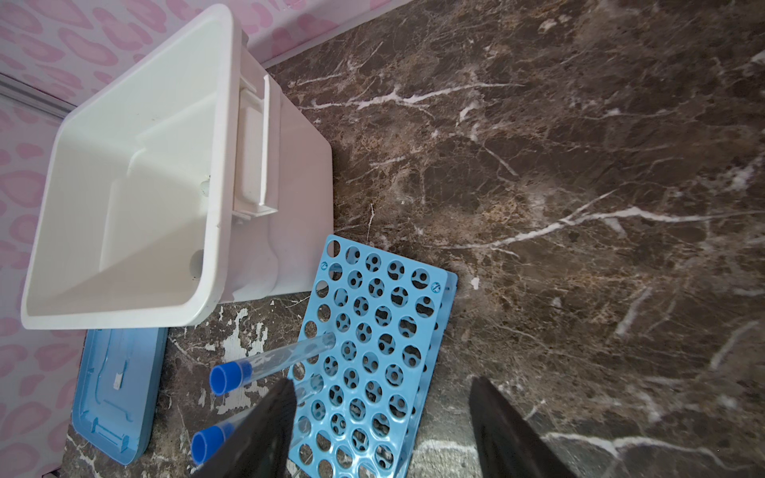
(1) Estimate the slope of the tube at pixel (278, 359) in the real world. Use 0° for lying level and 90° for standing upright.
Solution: 86 deg.
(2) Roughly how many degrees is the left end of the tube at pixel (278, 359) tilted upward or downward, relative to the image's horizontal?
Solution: 21 deg down.
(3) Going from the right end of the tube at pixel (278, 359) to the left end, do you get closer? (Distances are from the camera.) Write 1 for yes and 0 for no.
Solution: 1
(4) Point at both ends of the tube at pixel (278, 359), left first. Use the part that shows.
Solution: (210, 385) and (335, 338)
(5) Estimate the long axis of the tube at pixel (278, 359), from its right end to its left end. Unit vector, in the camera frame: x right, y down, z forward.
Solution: [-0.34, -0.14, -0.93]
